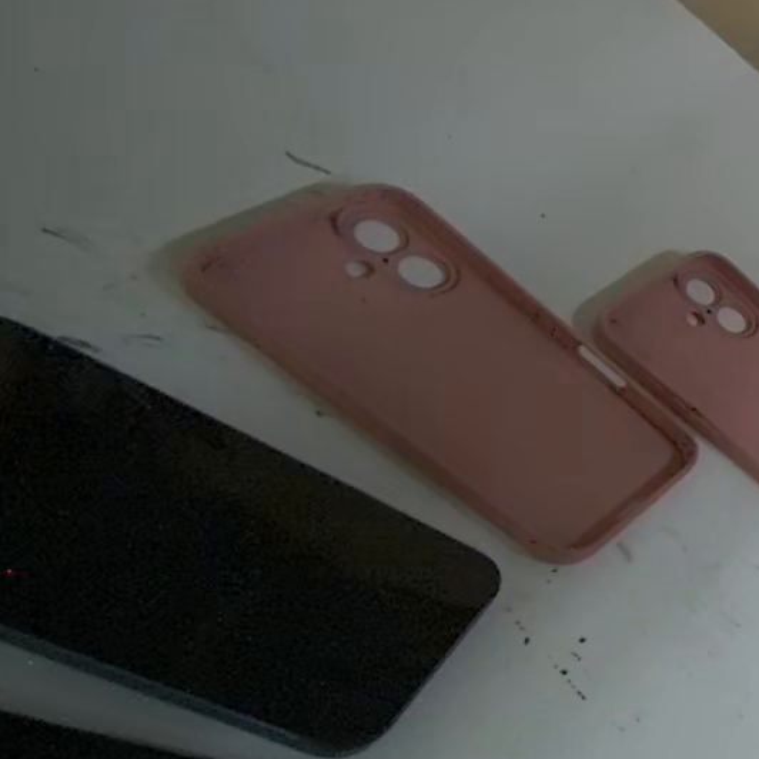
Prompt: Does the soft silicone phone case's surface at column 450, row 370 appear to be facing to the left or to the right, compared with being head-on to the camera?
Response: to the right

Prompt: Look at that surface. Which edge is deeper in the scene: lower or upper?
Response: the upper edge

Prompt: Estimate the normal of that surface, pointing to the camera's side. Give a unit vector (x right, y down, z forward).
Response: x=0.23, y=-0.51, z=-0.83

